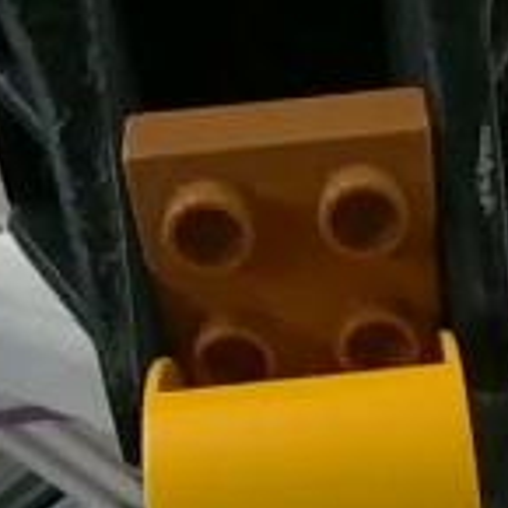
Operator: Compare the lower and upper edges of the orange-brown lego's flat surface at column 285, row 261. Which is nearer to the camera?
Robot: Upper.
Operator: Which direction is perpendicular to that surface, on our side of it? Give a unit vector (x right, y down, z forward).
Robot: (-0.01, 0.34, -0.94)
